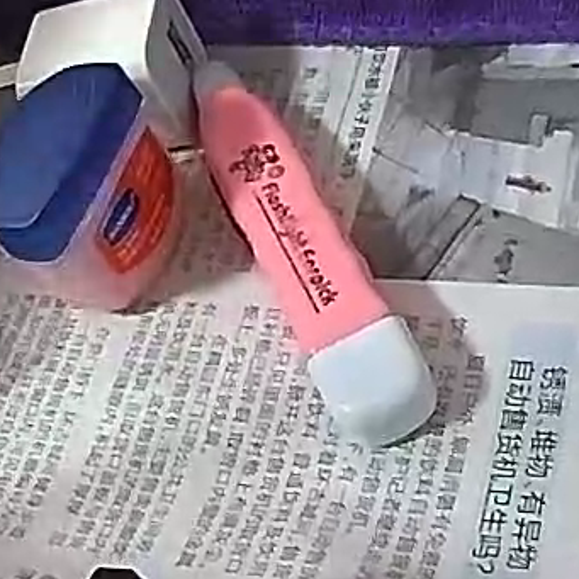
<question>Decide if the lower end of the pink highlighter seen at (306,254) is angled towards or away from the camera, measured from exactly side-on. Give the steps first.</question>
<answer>Ends: lower (408,437); upper (205,71)
Axis, upper to lower (right, down, forward): x=0.37, y=0.70, z=-0.61
Result: towards</answer>
